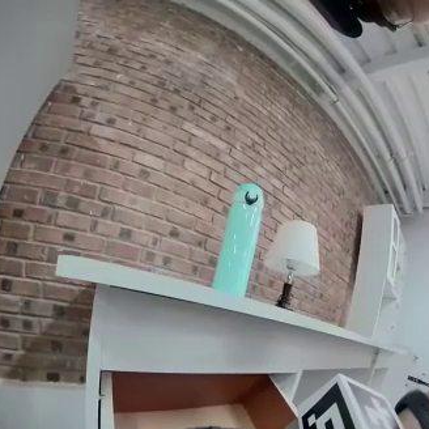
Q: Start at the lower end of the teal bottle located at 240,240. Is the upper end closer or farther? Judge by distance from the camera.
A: Farther.
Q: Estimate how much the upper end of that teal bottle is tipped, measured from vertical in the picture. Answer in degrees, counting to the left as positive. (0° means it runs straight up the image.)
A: -12
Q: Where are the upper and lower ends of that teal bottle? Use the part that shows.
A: 251,184 and 228,292
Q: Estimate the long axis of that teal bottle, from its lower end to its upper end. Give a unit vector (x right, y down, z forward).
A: [0.20, -0.91, 0.37]
